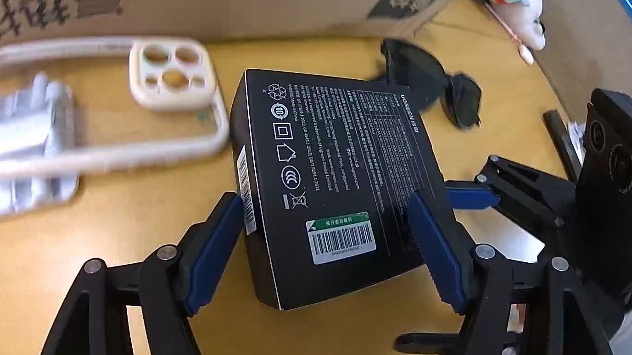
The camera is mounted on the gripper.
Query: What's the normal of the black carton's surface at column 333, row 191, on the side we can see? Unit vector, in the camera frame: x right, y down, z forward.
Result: (0.40, -0.28, -0.88)
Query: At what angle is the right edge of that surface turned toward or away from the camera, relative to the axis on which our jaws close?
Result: away from the camera by 24 deg
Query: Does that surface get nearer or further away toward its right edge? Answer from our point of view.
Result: further away
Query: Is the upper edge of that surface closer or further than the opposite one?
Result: further
